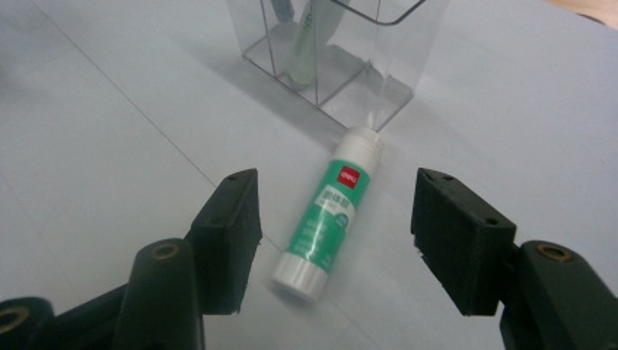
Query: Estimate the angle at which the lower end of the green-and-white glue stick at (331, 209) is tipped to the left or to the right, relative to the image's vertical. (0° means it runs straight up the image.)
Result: to the left by 26°
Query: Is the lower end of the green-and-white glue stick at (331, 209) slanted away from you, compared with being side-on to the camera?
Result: no
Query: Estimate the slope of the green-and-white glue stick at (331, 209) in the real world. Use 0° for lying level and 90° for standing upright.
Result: 0°
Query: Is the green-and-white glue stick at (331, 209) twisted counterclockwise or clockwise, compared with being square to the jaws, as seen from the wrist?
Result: clockwise
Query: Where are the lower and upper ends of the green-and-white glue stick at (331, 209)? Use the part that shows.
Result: (289, 293) and (372, 127)
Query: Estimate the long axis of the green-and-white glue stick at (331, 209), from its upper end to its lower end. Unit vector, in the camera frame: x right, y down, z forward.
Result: [-0.45, 0.80, -0.40]
